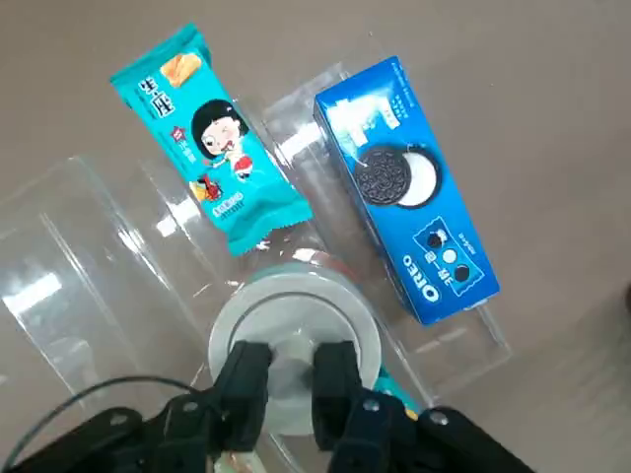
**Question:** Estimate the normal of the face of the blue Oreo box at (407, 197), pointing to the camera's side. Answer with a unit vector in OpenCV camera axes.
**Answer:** x=0.01, y=0.10, z=-1.00

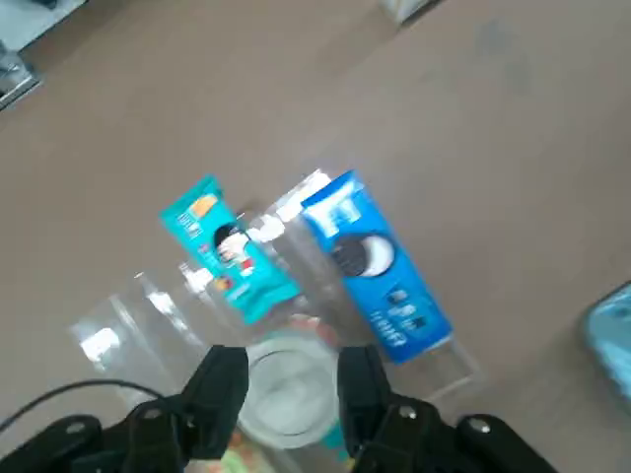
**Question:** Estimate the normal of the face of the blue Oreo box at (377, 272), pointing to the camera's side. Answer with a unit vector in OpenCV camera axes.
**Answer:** x=-0.06, y=0.01, z=-1.00

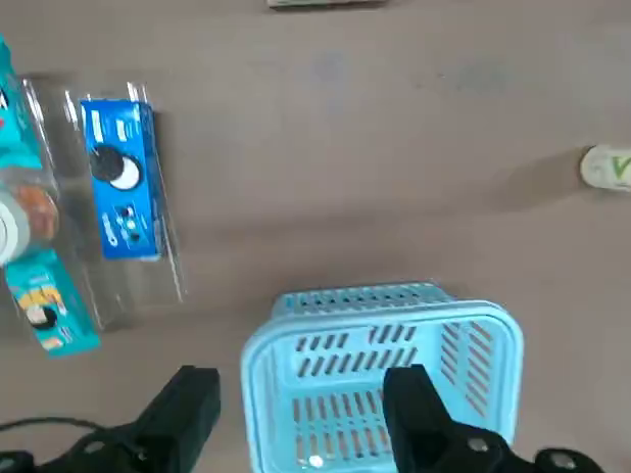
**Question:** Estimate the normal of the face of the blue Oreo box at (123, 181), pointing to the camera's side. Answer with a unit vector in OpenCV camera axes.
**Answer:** x=0.09, y=0.22, z=-0.97

